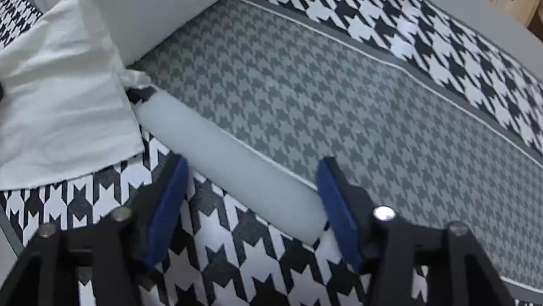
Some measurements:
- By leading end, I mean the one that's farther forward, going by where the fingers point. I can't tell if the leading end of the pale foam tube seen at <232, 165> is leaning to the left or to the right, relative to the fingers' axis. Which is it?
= left
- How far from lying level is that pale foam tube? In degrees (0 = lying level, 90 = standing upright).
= 1 deg
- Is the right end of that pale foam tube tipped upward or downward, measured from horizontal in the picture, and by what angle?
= 35 deg down
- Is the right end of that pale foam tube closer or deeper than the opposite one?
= closer
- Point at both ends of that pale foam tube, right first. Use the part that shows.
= <325, 226> and <144, 97>
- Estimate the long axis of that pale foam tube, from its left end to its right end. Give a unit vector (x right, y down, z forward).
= x=0.82, y=0.54, z=-0.18
